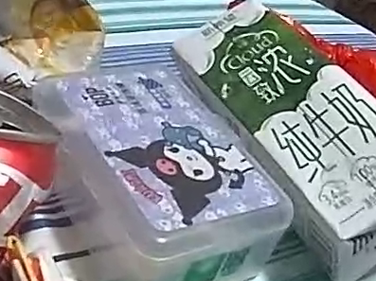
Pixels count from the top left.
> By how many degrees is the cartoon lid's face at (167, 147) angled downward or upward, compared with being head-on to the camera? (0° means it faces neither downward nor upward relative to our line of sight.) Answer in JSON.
{"direction": "up", "degrees": 52}
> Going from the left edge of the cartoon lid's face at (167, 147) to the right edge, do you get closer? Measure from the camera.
no
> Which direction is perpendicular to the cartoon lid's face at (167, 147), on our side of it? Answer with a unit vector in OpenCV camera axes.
[0.25, -0.78, -0.57]
